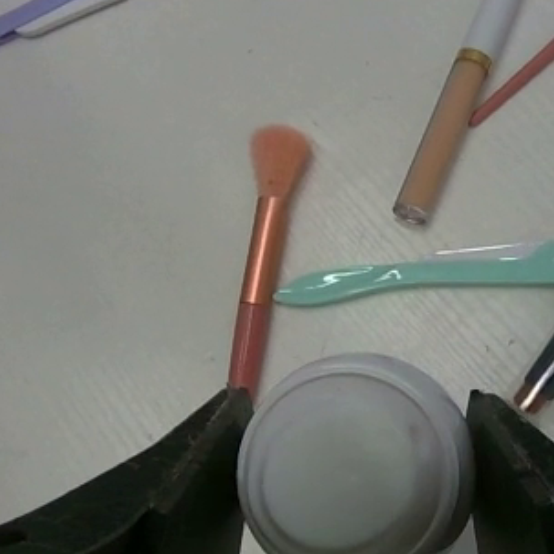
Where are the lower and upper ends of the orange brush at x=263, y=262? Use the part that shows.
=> x=240, y=396 and x=287, y=126
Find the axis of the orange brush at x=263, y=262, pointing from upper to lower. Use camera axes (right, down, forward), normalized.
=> (-0.16, 0.97, -0.20)
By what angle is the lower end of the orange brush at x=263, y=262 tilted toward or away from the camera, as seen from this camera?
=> 13° toward the camera
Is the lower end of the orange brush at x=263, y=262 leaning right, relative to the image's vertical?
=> nope
